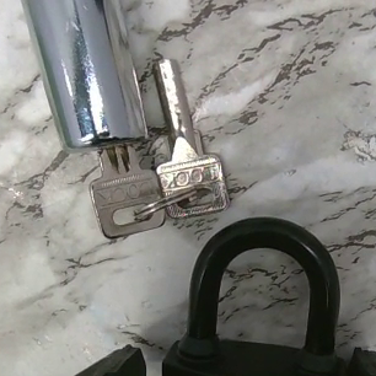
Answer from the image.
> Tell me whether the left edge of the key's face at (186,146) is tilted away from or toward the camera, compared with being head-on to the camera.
away
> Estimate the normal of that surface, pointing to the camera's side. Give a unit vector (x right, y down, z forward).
x=-0.15, y=0.07, z=-0.99
